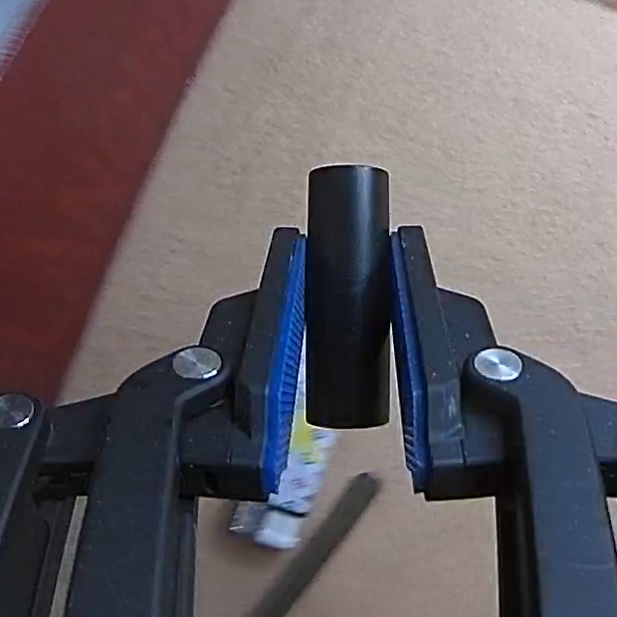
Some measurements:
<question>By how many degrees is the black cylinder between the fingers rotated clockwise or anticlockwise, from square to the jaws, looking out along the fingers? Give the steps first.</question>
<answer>Ends: upper (x=355, y=165); lower (x=342, y=428)
Axis, lower to upper (right, down, forward): [0.06, -1.00, -0.07]
Fingers: [0.05, -0.58, 0.81]
Result: 3 degrees clockwise</answer>
